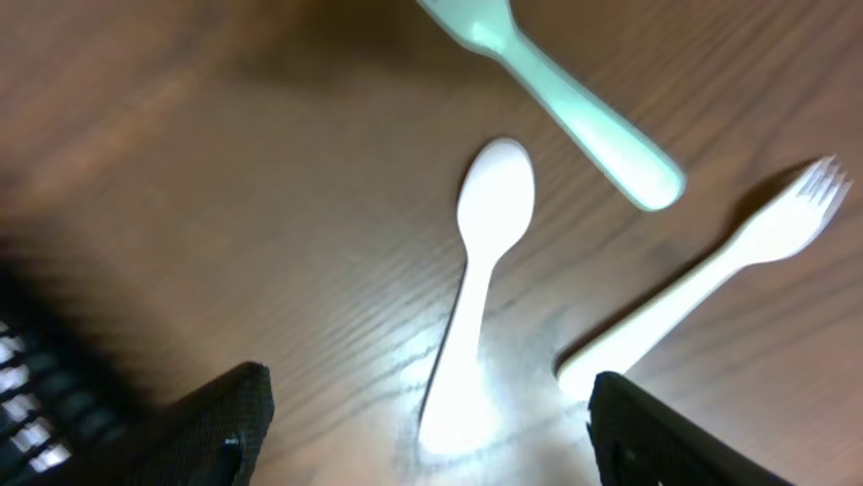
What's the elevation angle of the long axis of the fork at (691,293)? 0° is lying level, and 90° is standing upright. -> 0 degrees
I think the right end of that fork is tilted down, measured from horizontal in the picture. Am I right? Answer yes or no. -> No
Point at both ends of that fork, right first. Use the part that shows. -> (858,172) and (561,388)
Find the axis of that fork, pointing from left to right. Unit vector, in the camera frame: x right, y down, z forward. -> [0.75, -0.64, -0.16]
